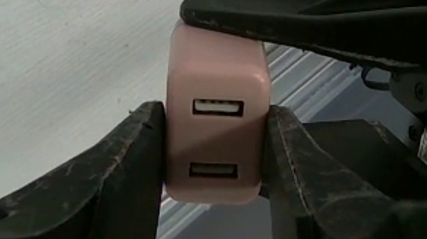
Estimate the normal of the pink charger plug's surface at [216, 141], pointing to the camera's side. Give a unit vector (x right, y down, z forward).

(0.03, 0.44, -0.90)

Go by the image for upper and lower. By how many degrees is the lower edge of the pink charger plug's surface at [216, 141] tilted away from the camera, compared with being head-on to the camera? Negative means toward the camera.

28

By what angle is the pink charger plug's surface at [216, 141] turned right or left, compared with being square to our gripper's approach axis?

Right by 5 deg.

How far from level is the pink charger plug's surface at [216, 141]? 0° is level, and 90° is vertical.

38 deg.

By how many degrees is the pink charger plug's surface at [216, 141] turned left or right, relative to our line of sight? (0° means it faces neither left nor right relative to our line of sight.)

Right by 2 deg.

